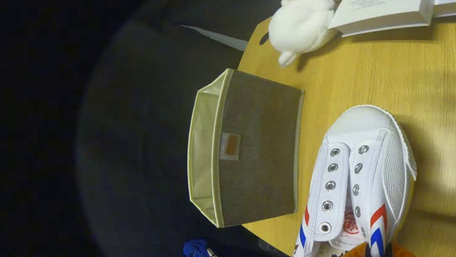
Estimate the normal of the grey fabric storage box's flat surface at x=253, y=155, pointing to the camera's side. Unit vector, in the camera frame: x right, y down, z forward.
(0.43, -0.08, -0.90)
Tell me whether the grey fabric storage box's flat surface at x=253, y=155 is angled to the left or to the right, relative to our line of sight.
right
